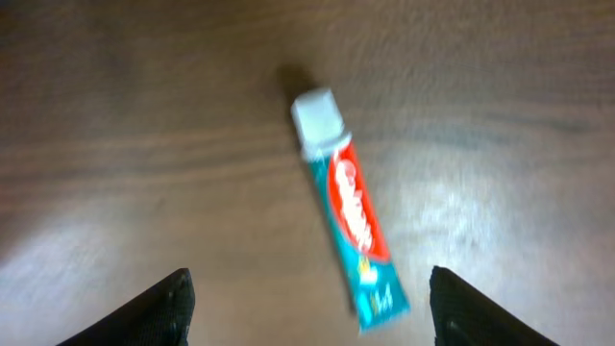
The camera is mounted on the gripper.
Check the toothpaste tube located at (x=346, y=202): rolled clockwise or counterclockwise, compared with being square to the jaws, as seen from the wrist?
CCW.
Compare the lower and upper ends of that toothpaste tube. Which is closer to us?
Upper.
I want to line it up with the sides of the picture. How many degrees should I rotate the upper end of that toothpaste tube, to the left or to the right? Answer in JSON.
{"turn": "right", "degrees": 19}
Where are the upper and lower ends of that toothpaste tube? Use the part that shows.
(x=309, y=92) and (x=387, y=324)
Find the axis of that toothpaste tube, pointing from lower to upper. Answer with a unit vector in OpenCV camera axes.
[-0.32, -0.85, -0.42]
